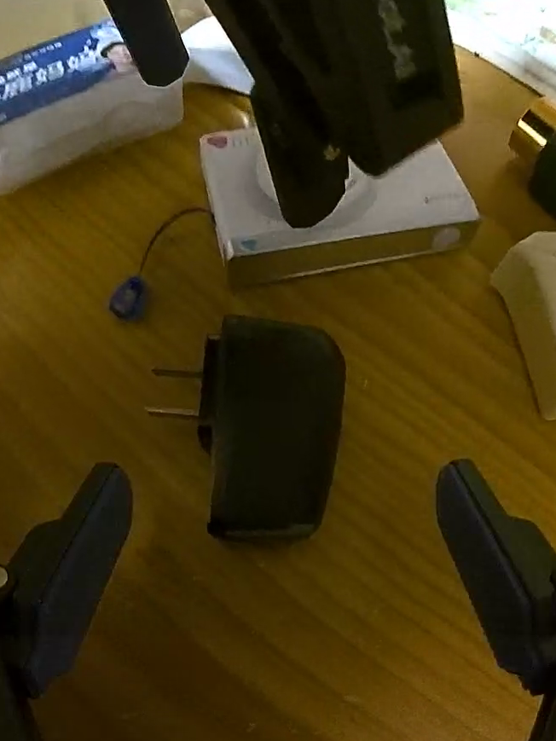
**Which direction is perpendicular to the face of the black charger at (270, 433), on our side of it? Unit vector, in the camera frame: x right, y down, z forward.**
x=0.11, y=-0.33, z=-0.94

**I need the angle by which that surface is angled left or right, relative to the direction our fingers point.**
Right by 9°

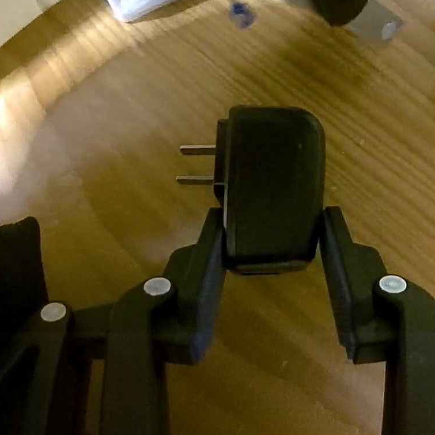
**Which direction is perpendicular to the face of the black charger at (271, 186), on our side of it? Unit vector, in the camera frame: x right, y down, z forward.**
x=-0.10, y=-0.06, z=-0.99

